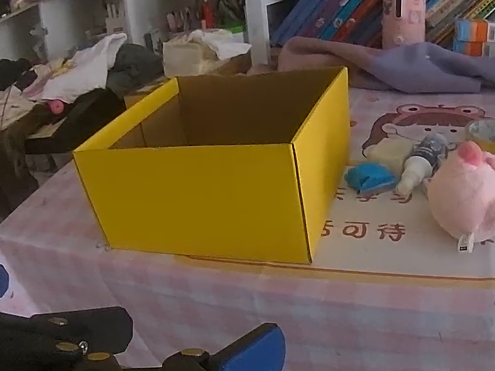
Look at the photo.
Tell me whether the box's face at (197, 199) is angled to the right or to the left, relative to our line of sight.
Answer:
left
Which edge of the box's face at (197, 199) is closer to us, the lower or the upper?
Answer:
upper
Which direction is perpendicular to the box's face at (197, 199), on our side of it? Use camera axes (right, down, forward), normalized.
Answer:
(-0.35, 0.53, -0.77)
